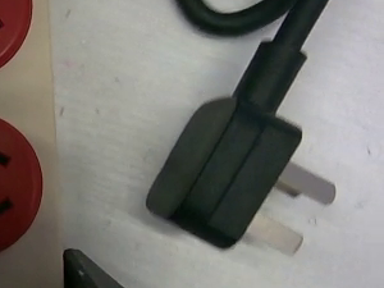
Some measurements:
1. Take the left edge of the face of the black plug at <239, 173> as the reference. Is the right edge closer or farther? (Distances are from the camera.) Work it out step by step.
Normal (right, down, forward): x=0.27, y=-0.02, z=-0.96
Result: farther
